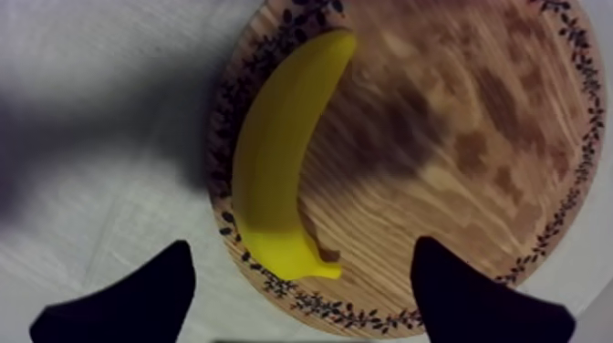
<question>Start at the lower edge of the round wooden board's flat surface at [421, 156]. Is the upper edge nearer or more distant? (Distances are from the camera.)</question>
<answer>nearer</answer>
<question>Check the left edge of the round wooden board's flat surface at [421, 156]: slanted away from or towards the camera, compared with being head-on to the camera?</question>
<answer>towards</answer>
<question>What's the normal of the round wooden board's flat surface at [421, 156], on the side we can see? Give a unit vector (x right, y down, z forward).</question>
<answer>(0.12, 0.38, -0.92)</answer>
